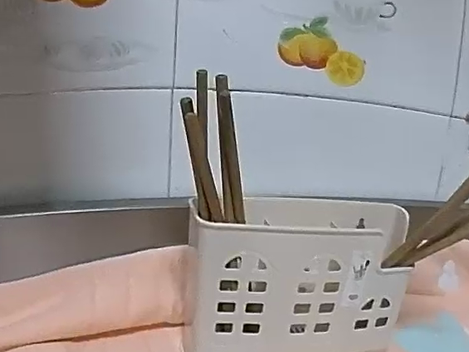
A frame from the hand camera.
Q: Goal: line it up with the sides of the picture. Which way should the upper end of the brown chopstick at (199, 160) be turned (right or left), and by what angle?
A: Turn it 12 deg right
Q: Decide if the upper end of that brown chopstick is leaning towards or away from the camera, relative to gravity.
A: Towards
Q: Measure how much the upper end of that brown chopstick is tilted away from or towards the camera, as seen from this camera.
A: 38 deg towards
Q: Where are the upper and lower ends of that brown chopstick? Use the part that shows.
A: (186, 97) and (212, 224)
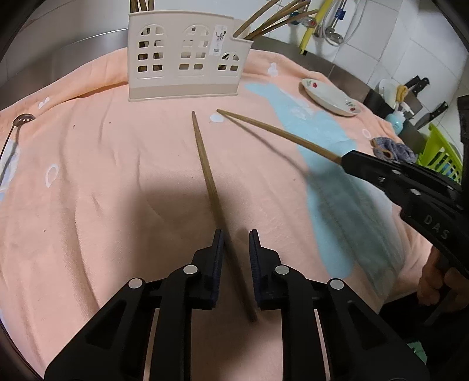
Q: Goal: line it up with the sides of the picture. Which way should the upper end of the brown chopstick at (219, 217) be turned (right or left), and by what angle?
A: Turn it 16 deg right
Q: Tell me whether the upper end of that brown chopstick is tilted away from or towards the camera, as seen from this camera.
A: Away
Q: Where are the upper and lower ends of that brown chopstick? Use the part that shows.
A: (192, 111) and (253, 321)
